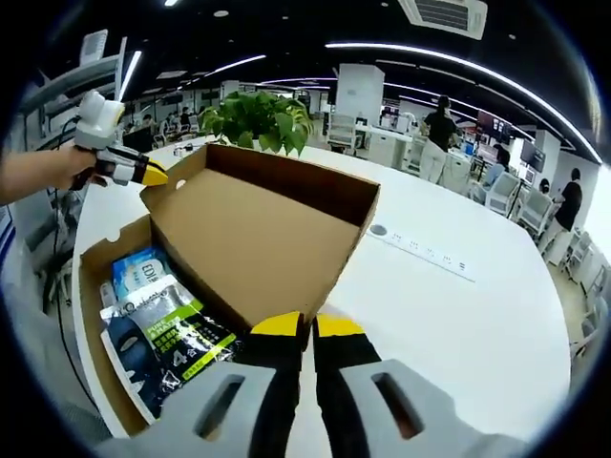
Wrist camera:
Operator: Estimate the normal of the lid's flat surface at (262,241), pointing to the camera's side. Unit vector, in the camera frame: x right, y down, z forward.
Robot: (-0.09, -0.63, -0.77)
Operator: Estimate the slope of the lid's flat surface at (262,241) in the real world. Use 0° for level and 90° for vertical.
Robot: 18°
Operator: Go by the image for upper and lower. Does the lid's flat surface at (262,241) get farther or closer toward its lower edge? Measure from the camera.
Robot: closer
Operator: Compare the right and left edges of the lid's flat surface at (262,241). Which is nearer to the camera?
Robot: the right edge
